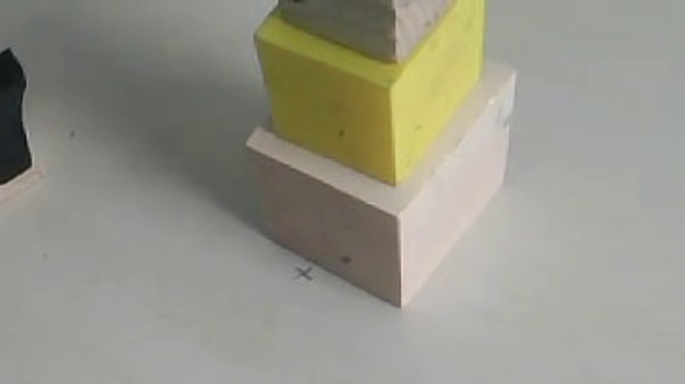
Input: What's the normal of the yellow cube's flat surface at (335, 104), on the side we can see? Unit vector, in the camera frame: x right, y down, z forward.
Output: x=-0.52, y=0.72, z=-0.45
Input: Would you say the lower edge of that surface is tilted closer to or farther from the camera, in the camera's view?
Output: farther from the camera
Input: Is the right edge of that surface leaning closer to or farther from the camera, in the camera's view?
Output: closer to the camera
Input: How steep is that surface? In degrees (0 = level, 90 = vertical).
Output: 89°
